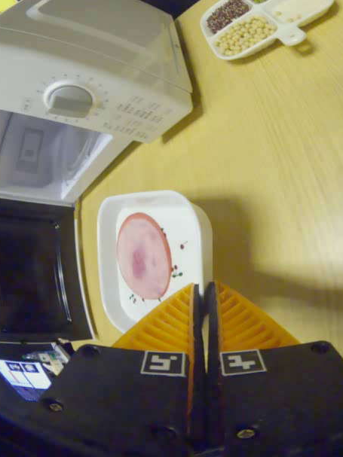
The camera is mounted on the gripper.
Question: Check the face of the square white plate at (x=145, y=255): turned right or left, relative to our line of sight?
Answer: left

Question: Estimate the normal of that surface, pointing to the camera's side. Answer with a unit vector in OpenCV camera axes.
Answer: (-0.74, 0.01, -0.67)

